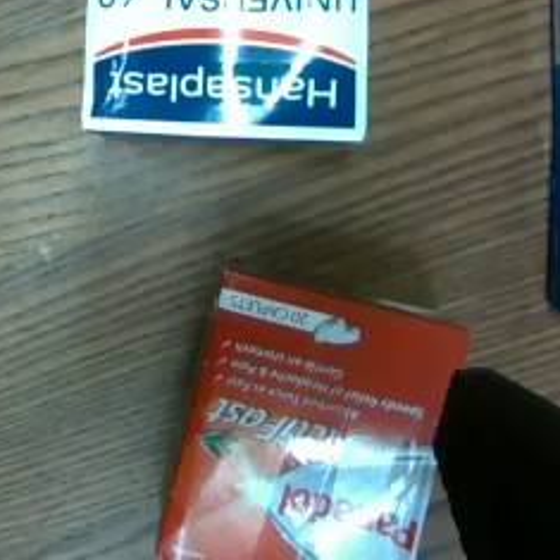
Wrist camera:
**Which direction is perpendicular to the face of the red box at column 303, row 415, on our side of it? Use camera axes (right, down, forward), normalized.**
[0.14, 0.16, -0.98]

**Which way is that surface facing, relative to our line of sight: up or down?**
down

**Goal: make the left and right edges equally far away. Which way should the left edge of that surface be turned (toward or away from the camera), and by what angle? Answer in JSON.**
{"turn": "away", "degrees": 10}

